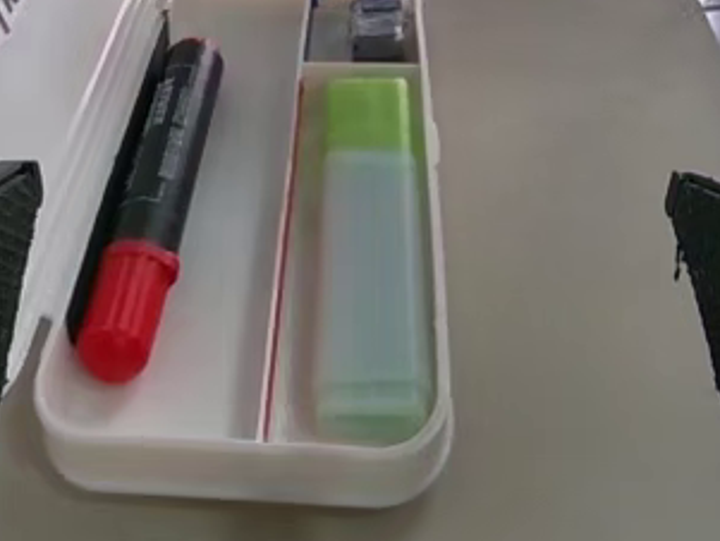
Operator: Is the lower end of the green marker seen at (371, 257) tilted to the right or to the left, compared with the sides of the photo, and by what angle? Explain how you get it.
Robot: Ends: lower (373, 443); upper (369, 77)
Result: Right by 1 degree
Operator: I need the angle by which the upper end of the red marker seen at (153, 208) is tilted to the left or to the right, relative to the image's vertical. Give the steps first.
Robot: Ends: upper (198, 40); lower (107, 382)
Result: Right by 15 degrees
